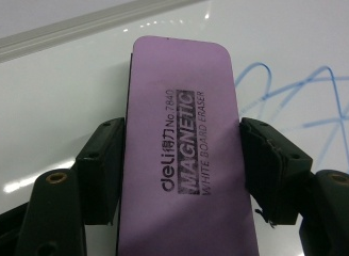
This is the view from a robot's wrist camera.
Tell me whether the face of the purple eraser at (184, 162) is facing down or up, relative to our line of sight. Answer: Up.
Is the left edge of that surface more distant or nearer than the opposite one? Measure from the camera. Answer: Nearer.
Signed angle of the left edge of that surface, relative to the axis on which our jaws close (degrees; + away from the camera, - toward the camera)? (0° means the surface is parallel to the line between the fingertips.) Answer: -7
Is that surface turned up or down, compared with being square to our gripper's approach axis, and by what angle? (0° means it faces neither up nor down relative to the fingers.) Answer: Up by 41°.
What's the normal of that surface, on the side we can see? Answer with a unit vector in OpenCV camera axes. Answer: [0.18, -0.39, -0.90]
